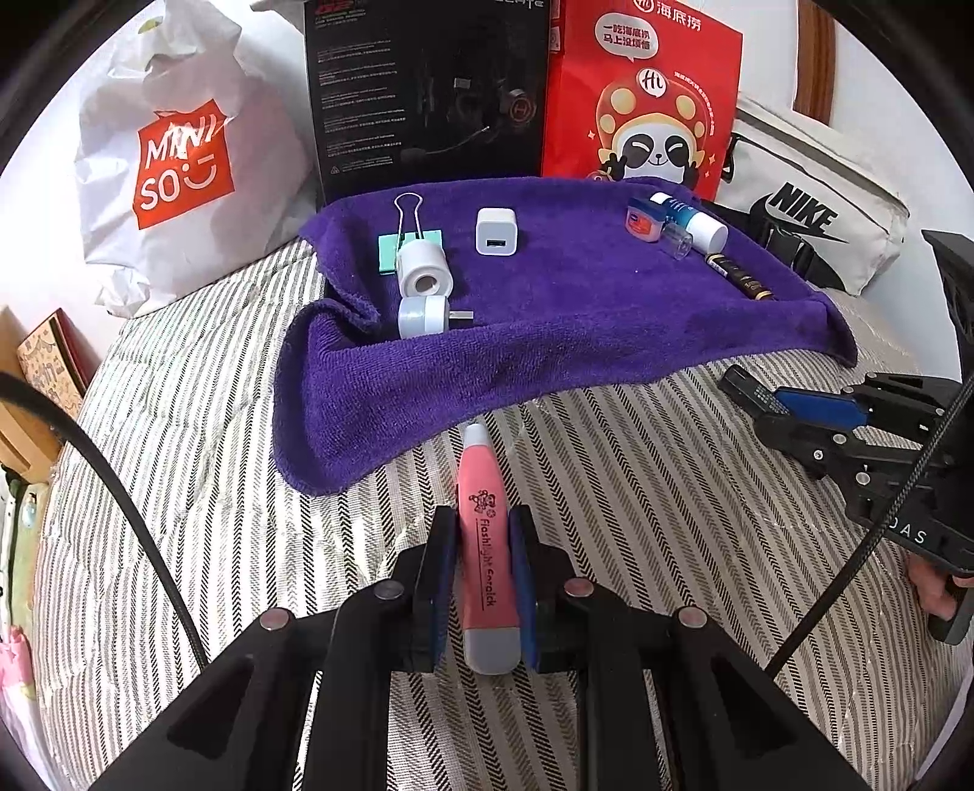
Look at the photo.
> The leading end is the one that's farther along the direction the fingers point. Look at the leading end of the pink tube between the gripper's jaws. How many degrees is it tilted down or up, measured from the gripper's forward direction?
up by 41°
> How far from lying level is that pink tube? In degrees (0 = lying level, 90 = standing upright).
4°
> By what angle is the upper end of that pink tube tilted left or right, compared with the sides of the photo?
left by 4°
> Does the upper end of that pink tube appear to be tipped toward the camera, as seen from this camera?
no
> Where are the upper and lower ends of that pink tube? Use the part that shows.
(477, 423) and (495, 674)
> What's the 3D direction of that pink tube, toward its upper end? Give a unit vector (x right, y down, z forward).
x=-0.07, y=-0.79, z=0.61
